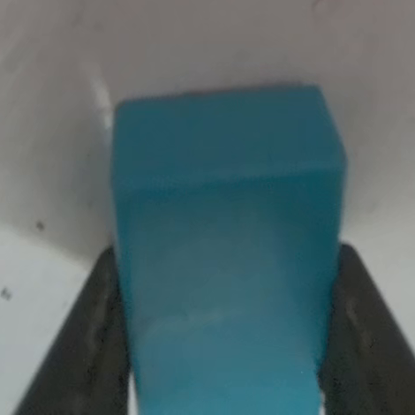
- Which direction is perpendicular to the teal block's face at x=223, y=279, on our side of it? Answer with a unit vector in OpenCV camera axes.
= [0.13, 0.71, -0.69]
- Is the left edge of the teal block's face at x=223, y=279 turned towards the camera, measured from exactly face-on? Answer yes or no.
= Yes
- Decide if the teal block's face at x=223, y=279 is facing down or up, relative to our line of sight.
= Down
